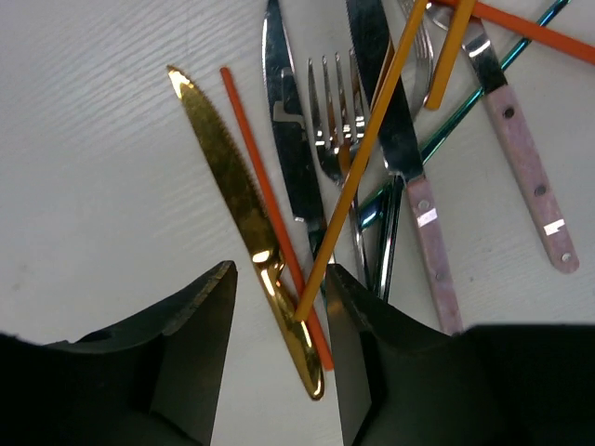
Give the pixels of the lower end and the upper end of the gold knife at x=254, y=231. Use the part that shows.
x=321, y=398 and x=185, y=60
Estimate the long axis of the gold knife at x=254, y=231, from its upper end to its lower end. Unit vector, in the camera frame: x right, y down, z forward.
x=0.32, y=0.90, z=0.31
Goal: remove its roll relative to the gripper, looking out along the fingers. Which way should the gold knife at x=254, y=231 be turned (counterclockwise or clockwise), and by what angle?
Turn it 22 degrees clockwise.
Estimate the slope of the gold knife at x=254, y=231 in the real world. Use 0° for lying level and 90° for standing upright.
1 degree.
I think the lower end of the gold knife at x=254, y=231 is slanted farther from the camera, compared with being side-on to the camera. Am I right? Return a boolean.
True
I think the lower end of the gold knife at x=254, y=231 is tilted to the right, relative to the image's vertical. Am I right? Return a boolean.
True
